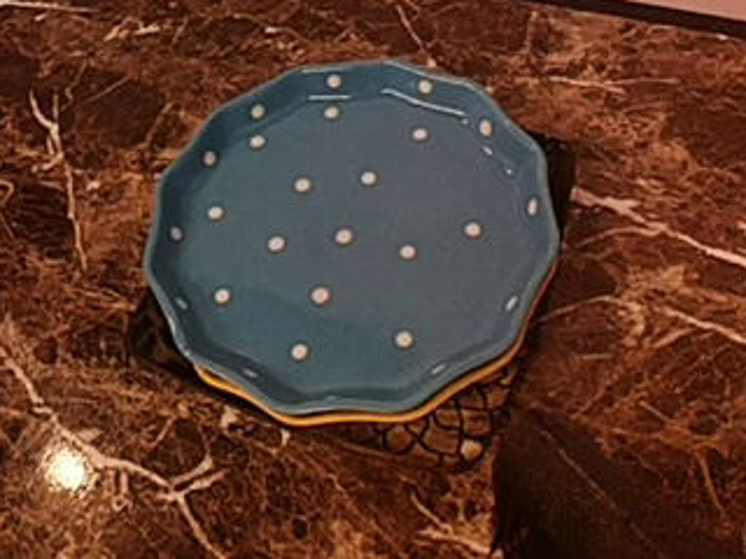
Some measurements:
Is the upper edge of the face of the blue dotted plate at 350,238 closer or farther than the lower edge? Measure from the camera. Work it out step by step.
Normal (right, down, forward): (-0.07, -0.46, -0.89)
Result: farther
